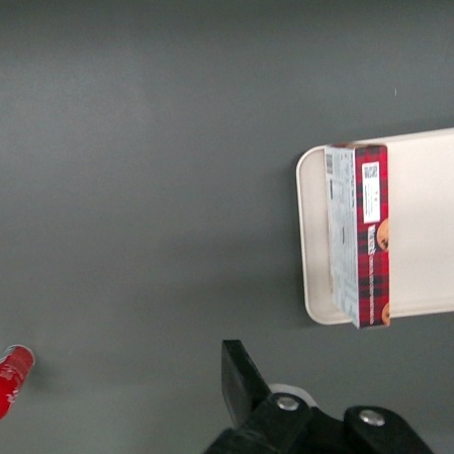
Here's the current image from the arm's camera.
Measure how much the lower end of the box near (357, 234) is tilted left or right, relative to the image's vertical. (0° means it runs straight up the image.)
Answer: Right by 2 degrees
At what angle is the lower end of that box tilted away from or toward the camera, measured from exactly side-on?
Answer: Away from the camera by 14 degrees
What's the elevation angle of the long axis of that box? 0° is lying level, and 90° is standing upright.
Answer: 0 degrees
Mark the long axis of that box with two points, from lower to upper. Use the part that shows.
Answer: (361, 327) and (353, 143)
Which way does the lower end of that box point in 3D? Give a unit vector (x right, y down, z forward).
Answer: x=0.09, y=0.98, z=0.20
